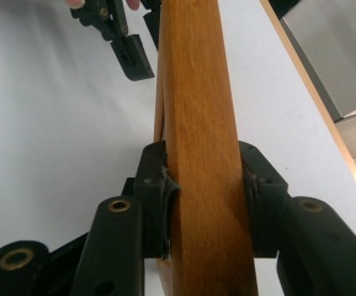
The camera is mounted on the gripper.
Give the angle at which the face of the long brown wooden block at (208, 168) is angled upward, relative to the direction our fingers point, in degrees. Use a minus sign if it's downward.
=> 37
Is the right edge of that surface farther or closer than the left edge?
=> Farther
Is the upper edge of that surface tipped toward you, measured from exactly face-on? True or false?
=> False
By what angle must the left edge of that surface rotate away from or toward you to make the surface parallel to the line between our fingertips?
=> Turn it away from me by 9 degrees
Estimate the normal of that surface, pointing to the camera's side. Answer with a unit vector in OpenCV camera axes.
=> x=0.17, y=-0.32, z=-0.93
